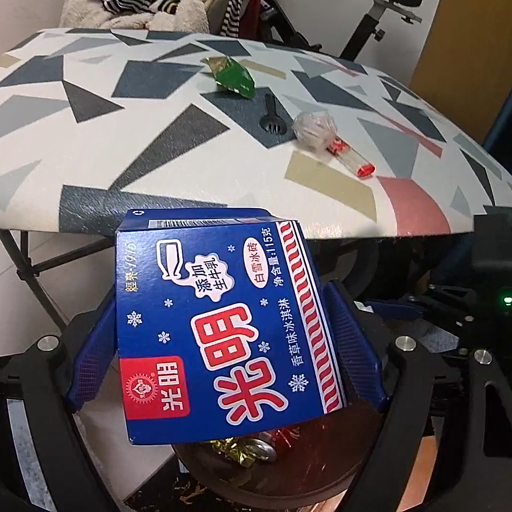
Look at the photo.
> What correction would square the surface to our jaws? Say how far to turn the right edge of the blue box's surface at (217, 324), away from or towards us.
turn it towards us by 7°
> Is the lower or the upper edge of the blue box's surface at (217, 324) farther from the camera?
the upper edge
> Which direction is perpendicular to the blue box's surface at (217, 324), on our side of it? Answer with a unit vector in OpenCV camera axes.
x=0.22, y=-0.44, z=-0.87
